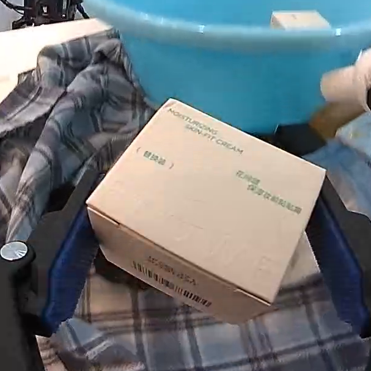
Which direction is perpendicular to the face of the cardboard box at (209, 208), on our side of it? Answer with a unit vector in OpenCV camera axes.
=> [0.08, -0.47, -0.88]
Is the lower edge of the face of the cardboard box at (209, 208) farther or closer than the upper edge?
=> closer
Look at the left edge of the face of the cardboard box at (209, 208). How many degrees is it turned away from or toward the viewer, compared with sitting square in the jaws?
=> toward the viewer by 6 degrees
